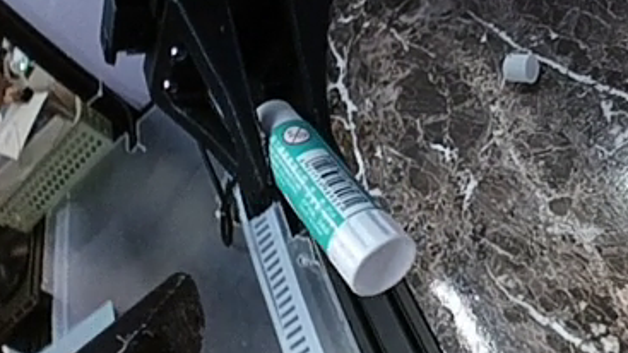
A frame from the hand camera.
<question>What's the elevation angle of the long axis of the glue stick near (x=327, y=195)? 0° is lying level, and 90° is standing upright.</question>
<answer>7°</answer>
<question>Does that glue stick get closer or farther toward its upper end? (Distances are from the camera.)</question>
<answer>farther</answer>
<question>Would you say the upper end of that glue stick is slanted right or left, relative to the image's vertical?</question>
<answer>left</answer>
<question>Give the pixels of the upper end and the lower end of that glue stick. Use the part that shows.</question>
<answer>(x=265, y=102) and (x=393, y=286)</answer>
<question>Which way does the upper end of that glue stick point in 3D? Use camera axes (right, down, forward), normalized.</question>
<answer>[-0.43, -0.63, 0.65]</answer>
